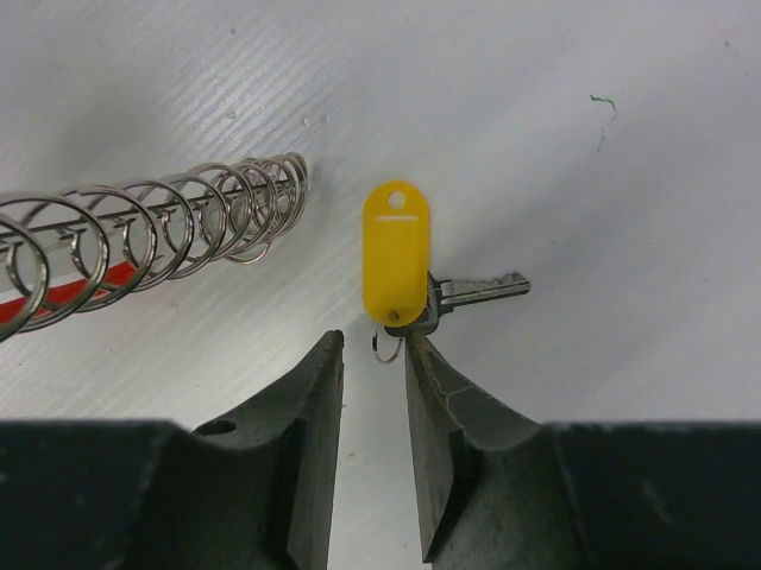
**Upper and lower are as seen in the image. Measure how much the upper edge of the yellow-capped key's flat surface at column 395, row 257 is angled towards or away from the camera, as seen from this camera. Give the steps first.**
Normal (right, down, forward): x=-0.02, y=0.16, z=-0.99
Result: towards the camera by 6°

